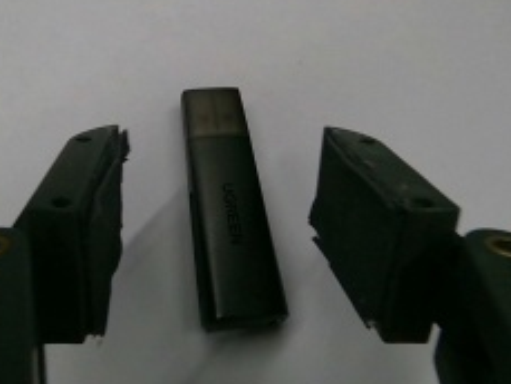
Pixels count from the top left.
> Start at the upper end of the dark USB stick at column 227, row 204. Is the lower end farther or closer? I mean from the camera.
Closer.
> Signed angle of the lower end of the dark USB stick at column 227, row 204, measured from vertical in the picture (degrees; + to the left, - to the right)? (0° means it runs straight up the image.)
-8
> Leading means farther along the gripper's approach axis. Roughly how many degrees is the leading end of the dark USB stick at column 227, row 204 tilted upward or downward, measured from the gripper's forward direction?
Upward by 42 degrees.
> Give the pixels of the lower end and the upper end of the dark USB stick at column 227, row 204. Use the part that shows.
column 244, row 327 and column 212, row 86
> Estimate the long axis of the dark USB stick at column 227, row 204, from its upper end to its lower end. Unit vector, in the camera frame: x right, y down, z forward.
x=0.15, y=0.89, z=-0.44
